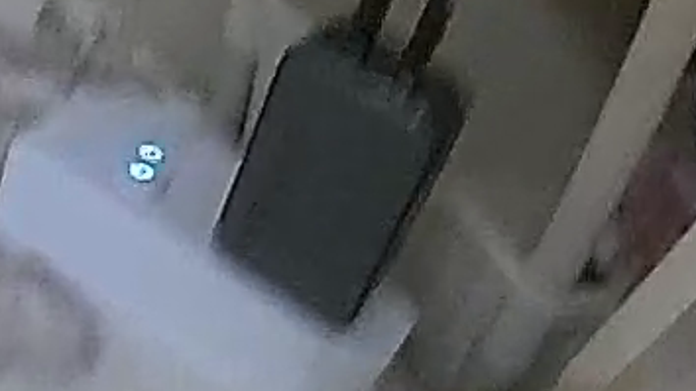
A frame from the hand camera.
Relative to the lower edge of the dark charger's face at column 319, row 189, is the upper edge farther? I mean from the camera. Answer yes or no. No.
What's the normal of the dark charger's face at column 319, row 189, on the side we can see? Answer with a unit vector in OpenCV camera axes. [-0.26, 0.40, -0.88]
